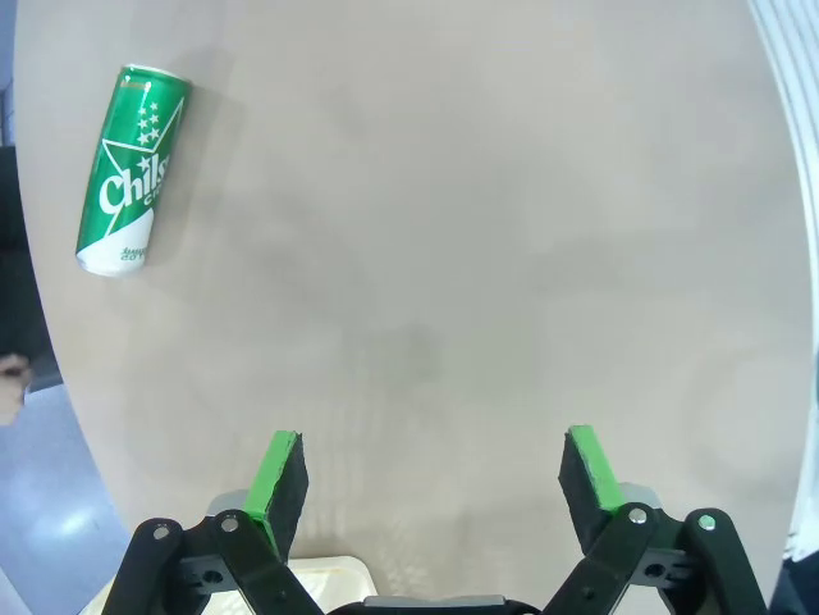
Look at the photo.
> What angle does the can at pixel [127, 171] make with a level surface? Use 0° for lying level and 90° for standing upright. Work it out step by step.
Ends: upper [151, 68]; lower [113, 276]
Axis, lower to upper (right, down, forward): x=0.25, y=-0.94, z=-0.23
Up: x=-0.10, y=0.18, z=-0.98
Result: 2 degrees
